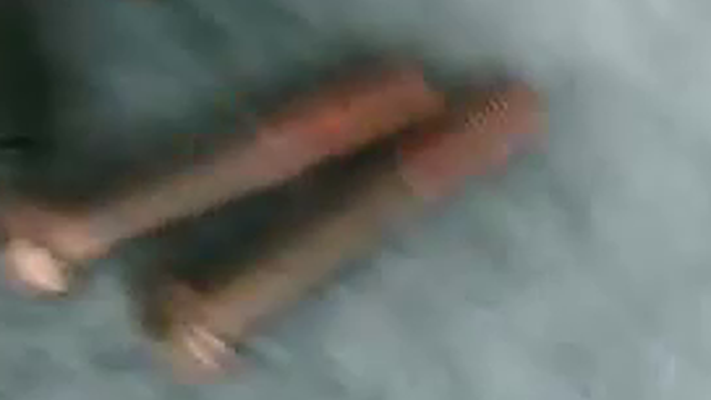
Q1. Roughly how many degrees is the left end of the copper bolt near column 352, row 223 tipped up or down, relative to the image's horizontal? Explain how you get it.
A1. Ends: left column 166, row 356; right column 536, row 92
Result: Down by 35°

